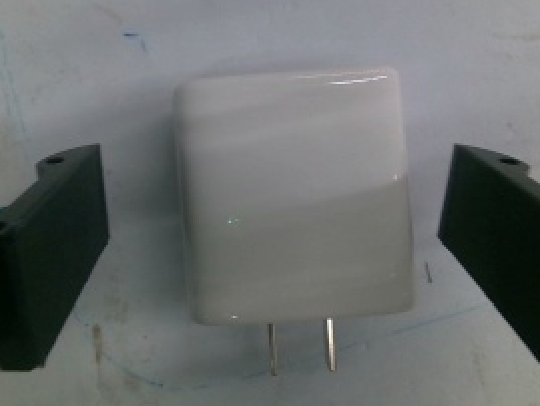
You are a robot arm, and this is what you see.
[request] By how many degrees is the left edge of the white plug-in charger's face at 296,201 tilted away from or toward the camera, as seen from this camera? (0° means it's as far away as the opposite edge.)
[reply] Toward by 6 deg
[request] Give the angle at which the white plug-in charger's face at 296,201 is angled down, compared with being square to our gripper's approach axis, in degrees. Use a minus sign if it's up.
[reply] -16
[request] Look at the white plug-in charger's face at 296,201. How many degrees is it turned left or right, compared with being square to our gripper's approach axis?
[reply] Left by 2 deg
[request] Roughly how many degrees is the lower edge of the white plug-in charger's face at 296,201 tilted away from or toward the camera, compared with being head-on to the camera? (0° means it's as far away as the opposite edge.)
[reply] Away by 6 deg
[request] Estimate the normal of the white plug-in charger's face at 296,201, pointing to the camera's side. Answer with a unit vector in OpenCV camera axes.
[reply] (0.04, 0.11, -0.99)
